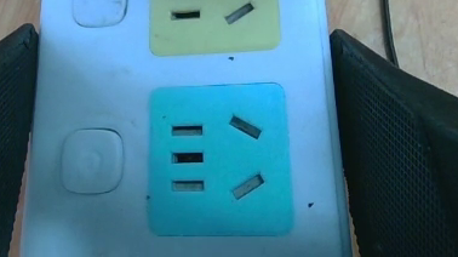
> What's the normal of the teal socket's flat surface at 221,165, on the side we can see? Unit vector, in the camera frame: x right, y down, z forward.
x=-0.11, y=-0.07, z=-0.99
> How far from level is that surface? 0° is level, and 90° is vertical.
2 degrees
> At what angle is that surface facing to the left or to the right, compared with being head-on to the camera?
To the left by 7 degrees
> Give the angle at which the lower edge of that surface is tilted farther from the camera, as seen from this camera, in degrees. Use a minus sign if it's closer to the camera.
0
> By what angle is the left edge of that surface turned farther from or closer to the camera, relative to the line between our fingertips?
Farther from the camera by 10 degrees
